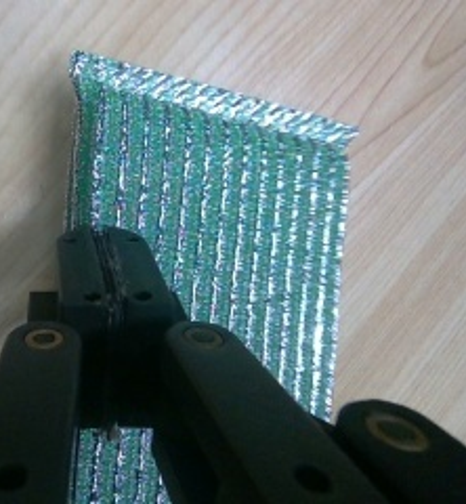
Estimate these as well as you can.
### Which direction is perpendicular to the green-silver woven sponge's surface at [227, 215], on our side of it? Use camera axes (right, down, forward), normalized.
x=0.51, y=0.05, z=-0.86

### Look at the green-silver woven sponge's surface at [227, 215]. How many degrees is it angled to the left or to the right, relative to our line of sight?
30 degrees to the right

